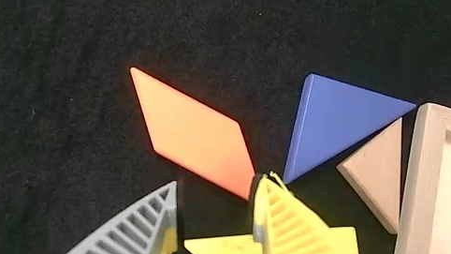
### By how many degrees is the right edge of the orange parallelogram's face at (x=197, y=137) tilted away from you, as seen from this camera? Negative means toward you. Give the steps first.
Normal (right, down, forward): [0.14, -0.18, -0.97]
Result: 4

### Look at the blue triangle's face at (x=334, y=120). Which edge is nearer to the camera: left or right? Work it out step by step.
Normal (right, down, forward): [0.16, -0.18, -0.97]
Result: The left edge.

